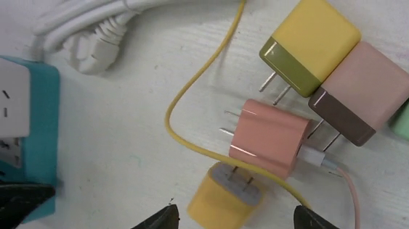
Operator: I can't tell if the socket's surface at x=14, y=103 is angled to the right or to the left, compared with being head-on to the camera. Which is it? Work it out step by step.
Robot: Normal (right, down, forward): [0.87, 0.22, -0.44]
Result: To the right.
